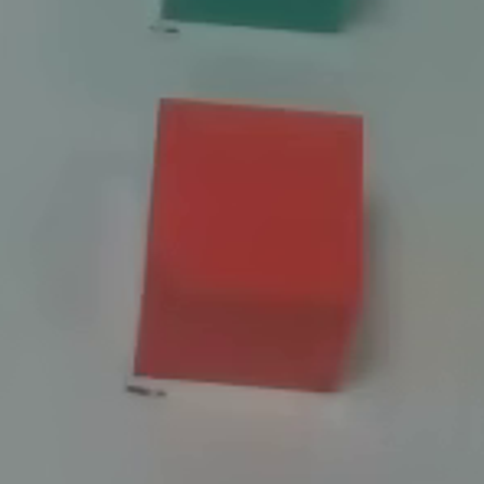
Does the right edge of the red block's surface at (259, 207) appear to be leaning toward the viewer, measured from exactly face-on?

no

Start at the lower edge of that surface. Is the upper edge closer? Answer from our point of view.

no

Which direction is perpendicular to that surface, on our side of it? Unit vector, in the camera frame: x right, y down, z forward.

x=0.14, y=-0.49, z=-0.86

